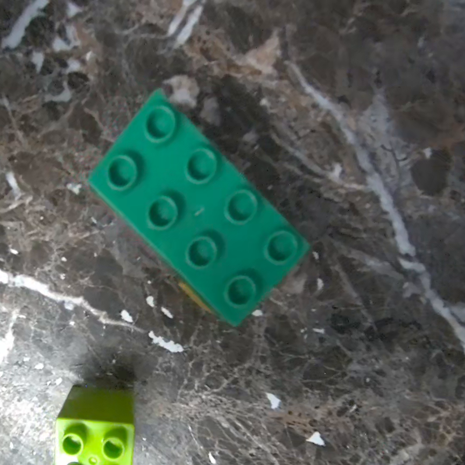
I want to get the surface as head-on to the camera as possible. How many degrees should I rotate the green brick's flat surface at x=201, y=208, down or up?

turn it 8° down

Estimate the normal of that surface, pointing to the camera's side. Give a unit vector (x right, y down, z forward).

x=0.24, y=-0.07, z=-0.97

